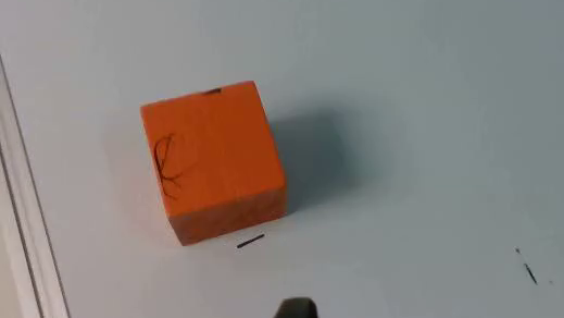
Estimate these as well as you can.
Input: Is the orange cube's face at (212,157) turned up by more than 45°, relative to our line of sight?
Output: no
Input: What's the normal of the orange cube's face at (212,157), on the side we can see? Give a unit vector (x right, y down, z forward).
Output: (0.04, -0.40, -0.92)
